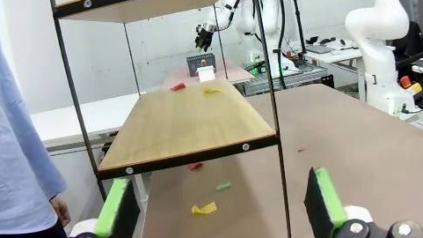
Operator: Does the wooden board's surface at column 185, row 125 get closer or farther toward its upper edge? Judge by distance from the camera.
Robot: Farther
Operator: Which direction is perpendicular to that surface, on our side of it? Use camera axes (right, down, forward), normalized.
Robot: (-0.18, -0.94, -0.30)
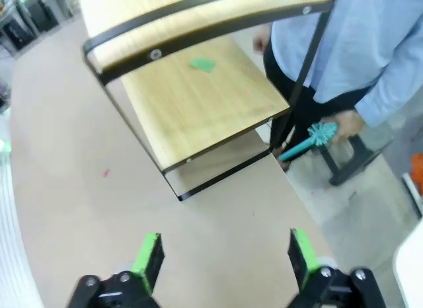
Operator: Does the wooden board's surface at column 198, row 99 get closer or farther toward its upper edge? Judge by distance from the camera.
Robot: Farther
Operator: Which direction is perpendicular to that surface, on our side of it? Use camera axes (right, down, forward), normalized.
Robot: (-0.03, -0.40, -0.92)
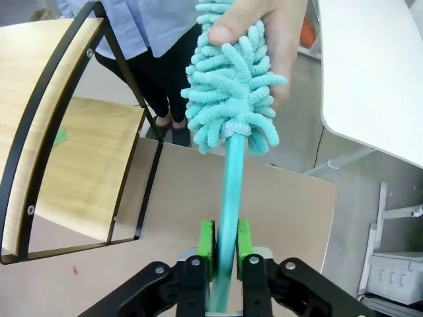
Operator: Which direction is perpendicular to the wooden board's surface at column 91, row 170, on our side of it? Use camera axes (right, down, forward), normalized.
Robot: (0.04, -0.25, -0.97)
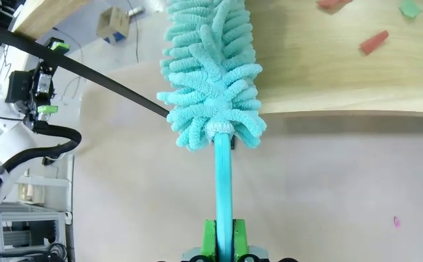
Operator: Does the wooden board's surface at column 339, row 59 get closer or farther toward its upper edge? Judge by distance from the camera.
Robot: Farther
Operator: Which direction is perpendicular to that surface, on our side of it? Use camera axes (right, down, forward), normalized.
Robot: (-0.37, -0.23, -0.90)
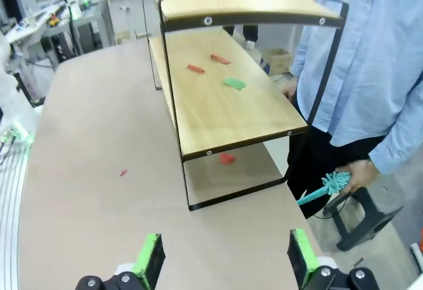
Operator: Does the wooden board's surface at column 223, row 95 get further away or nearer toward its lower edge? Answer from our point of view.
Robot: Nearer
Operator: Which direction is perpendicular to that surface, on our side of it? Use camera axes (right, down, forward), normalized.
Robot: (0.01, -0.66, -0.76)
